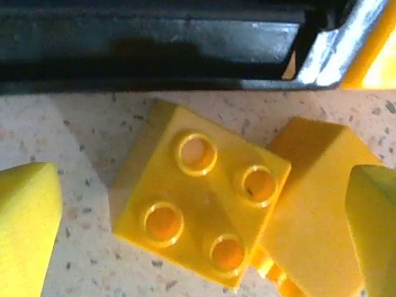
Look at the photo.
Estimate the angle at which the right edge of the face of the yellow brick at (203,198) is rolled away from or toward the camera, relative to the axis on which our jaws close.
12° away from the camera
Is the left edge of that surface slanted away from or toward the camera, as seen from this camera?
toward the camera
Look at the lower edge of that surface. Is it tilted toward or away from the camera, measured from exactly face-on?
away from the camera
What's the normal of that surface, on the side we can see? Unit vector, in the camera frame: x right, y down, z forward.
(0.19, 0.14, -0.97)
